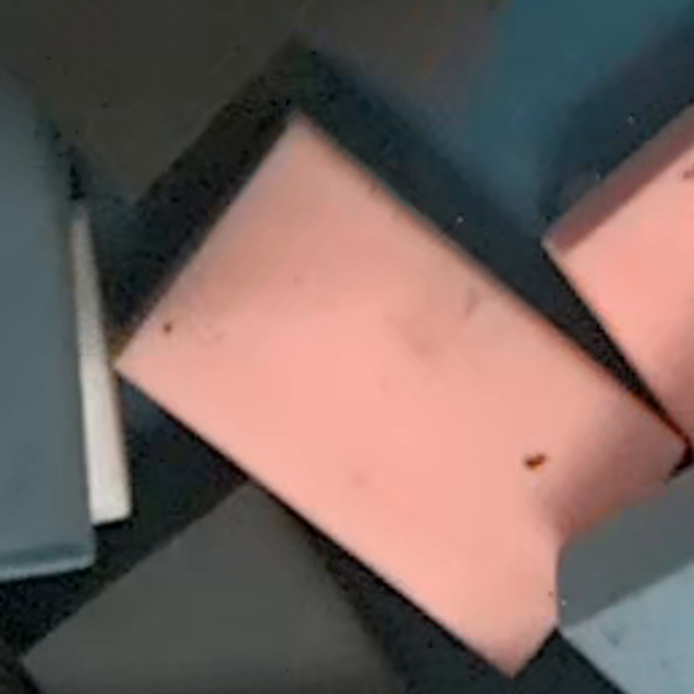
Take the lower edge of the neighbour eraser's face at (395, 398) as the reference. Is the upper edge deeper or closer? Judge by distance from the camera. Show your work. Normal (right, down, forward): x=0.08, y=0.27, z=-0.96
Result: Closer.
